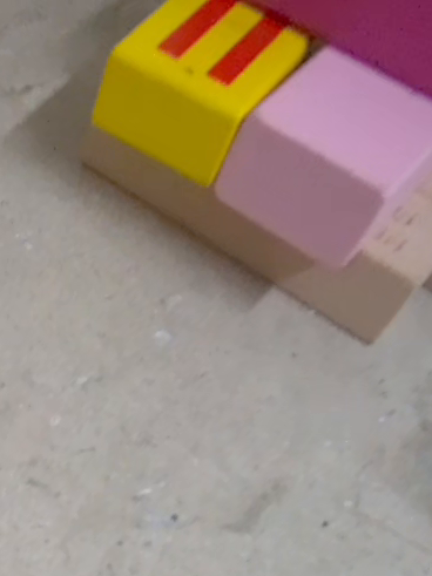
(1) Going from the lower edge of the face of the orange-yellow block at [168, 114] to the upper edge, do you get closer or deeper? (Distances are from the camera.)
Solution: Closer
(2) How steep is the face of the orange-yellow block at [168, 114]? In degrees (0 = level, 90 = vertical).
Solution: 88°
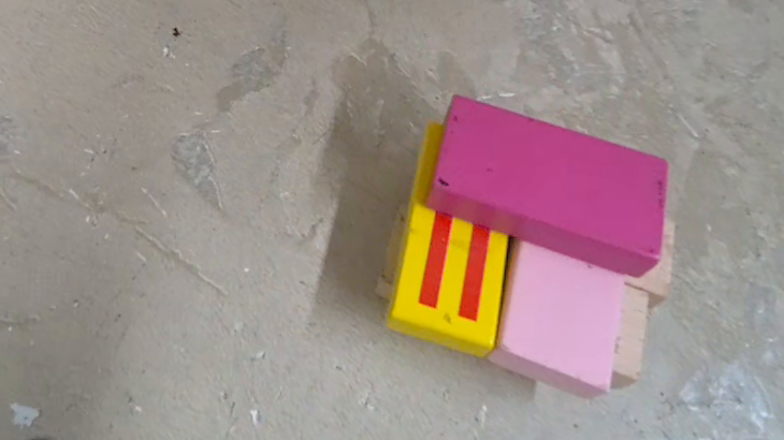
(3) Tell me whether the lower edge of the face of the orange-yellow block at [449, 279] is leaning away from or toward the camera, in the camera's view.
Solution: Toward
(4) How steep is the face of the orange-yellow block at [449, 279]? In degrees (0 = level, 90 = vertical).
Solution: 2°
